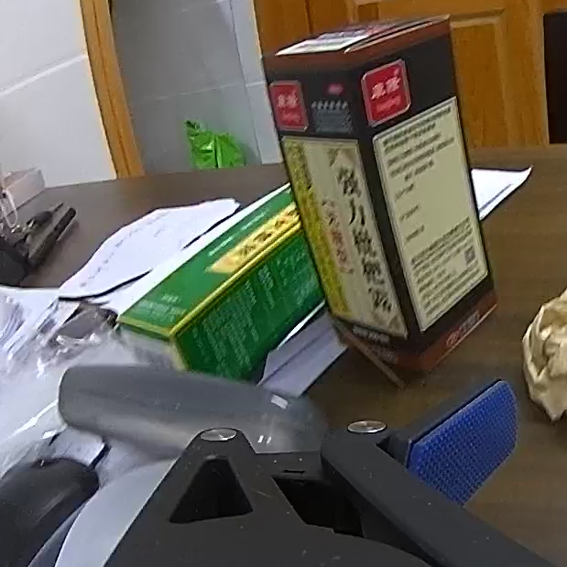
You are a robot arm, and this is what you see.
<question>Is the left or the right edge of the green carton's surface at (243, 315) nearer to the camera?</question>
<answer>left</answer>
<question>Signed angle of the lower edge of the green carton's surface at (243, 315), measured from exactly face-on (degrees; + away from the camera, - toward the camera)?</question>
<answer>7</answer>
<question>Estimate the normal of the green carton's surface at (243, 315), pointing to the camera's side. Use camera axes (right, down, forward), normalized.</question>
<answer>(0.71, 0.07, -0.70)</answer>
